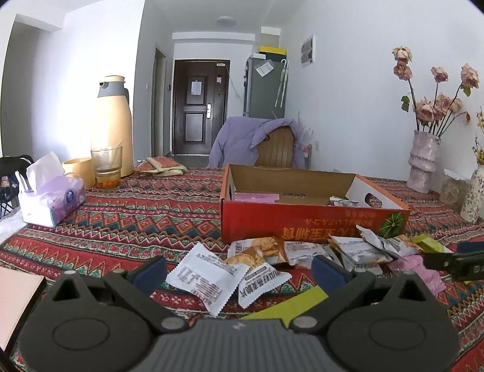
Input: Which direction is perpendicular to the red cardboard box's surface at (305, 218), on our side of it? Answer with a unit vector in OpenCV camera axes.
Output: [0.02, 0.35, -0.94]
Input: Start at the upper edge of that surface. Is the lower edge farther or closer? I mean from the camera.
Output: Farther
